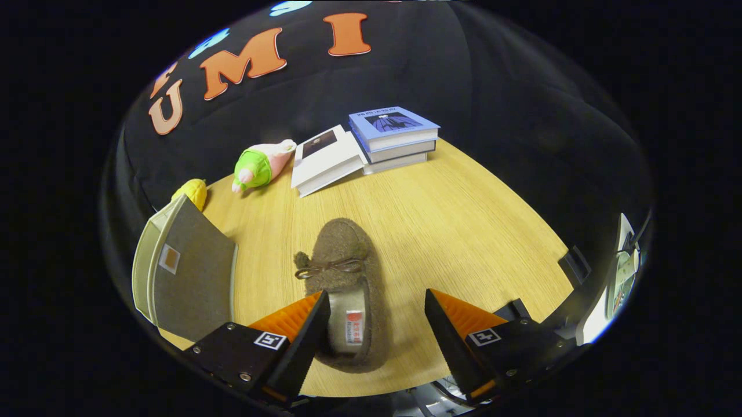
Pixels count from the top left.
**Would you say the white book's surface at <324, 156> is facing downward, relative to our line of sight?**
Nope.

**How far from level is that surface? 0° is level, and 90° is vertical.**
12 degrees.

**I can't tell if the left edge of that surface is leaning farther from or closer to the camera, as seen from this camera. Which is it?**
Farther from the camera.

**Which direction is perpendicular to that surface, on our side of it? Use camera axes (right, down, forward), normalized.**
x=-0.35, y=-0.58, z=-0.74

